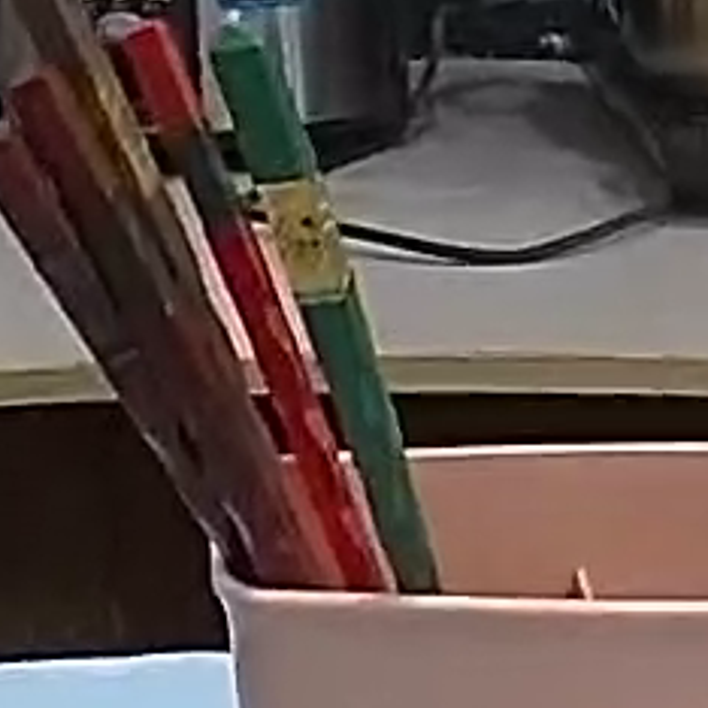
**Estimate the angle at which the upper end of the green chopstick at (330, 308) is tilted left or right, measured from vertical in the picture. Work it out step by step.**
Ends: upper (229, 26); lower (424, 594)
Result: 19° left.

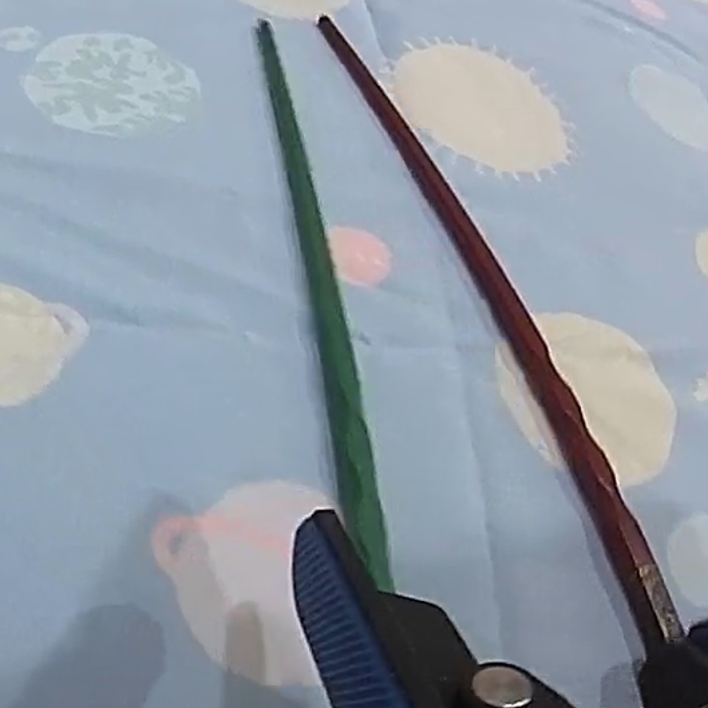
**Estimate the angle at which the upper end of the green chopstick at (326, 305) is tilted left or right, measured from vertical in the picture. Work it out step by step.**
Ends: upper (261, 21); lower (372, 592)
Result: 11° left.

